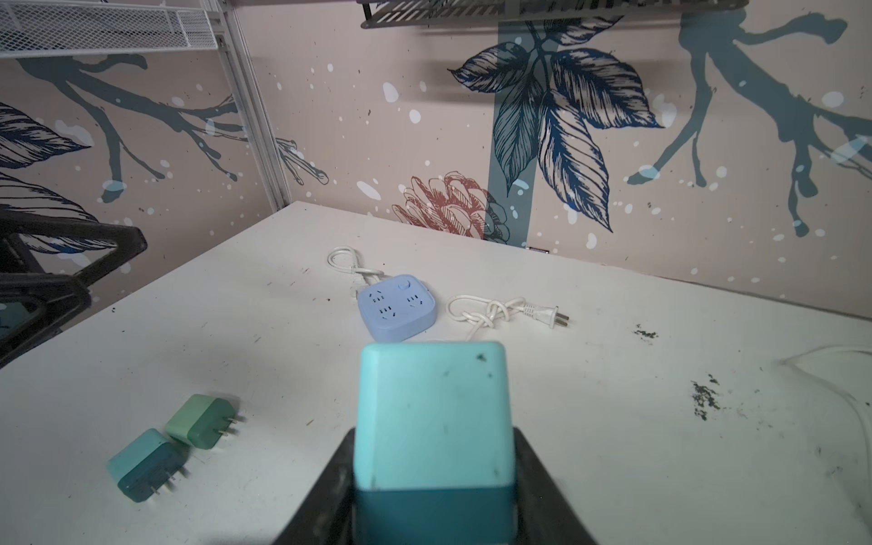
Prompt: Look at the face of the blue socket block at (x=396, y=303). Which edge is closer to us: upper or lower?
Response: the lower edge

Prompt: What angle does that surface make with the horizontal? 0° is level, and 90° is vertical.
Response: 0 deg

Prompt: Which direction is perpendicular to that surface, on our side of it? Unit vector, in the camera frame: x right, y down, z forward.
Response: [-0.03, -0.80, -0.60]

